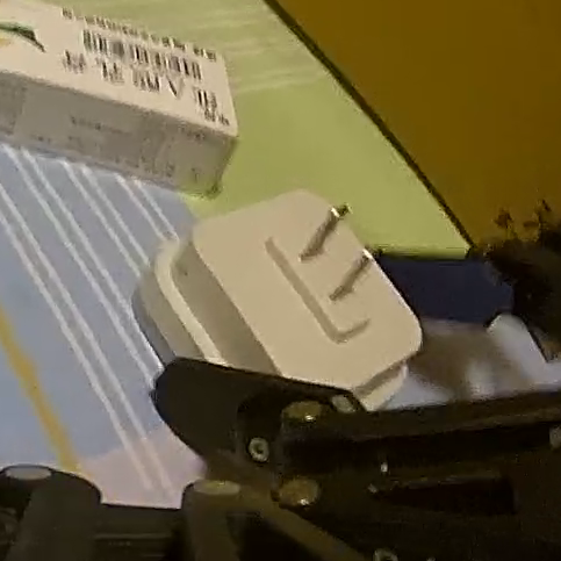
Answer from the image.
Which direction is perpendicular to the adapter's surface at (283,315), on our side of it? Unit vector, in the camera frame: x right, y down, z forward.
(0.48, -0.58, -0.66)

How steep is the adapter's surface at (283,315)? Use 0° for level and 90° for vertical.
2°

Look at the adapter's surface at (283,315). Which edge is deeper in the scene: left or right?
The right edge

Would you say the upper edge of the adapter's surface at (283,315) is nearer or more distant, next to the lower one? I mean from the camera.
More distant

